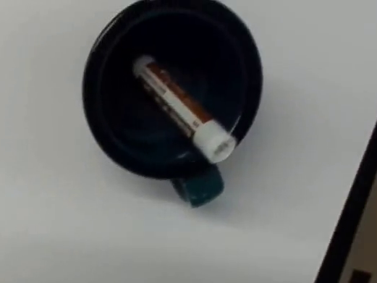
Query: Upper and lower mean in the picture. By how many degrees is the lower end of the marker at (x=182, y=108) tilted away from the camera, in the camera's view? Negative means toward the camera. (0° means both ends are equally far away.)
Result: -37
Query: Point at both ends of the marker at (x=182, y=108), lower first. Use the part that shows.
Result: (x=227, y=156) and (x=136, y=59)
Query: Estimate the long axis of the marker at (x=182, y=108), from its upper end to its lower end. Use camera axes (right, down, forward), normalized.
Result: (0.56, 0.61, -0.55)
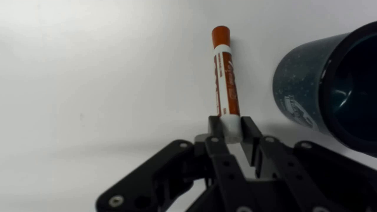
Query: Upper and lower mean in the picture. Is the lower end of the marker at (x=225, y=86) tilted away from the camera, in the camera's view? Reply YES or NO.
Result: NO
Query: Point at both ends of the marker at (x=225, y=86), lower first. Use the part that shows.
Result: (x=233, y=143) and (x=217, y=26)
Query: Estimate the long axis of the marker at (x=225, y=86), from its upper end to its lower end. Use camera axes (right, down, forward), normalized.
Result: (0.03, 0.87, -0.49)
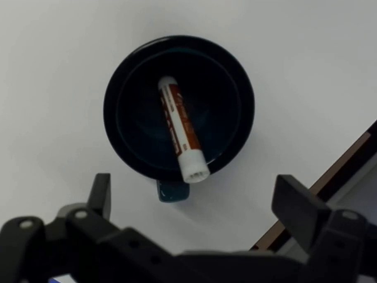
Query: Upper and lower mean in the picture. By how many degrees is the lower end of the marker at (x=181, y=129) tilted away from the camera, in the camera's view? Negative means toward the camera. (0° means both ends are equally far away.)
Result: -34
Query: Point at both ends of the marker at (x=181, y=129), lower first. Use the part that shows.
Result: (x=197, y=182) and (x=164, y=76)
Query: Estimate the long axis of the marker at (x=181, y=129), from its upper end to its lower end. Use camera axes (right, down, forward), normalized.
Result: (0.26, 0.82, -0.51)
